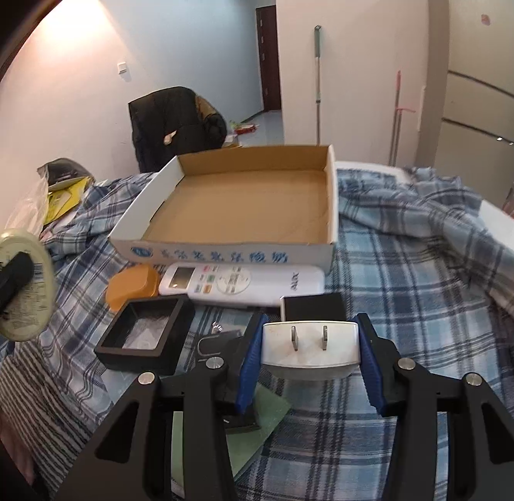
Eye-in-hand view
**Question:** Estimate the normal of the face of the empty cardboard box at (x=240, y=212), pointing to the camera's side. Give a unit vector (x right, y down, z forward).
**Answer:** (-0.18, -0.66, -0.73)

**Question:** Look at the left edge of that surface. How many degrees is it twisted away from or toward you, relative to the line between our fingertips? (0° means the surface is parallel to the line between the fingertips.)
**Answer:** Away by 1°.

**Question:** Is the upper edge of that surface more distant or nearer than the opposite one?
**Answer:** More distant.

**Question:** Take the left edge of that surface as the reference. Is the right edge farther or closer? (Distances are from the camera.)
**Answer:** Closer.

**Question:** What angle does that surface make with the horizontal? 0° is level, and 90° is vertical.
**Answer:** 4°.

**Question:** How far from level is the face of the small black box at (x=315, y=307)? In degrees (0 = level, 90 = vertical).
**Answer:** 3°.

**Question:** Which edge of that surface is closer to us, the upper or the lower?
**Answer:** Lower.

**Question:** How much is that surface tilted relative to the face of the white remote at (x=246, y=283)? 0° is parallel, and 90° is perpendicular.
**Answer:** 4°.

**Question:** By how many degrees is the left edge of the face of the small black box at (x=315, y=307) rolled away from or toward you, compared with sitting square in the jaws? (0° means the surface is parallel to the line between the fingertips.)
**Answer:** Toward by 1°.

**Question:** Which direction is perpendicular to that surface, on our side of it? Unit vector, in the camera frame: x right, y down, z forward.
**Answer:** (-0.13, -0.72, -0.68)

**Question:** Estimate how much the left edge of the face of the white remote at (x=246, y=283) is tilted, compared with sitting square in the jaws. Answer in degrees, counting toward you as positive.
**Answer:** -1

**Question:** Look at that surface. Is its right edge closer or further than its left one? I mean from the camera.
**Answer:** Closer.

